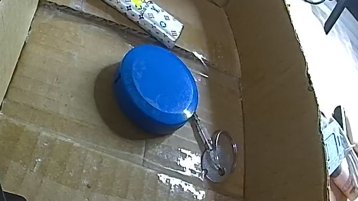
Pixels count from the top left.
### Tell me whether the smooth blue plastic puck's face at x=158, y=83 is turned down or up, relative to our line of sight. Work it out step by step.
Normal (right, down, forward): (0.55, -0.48, -0.69)
Result: Up

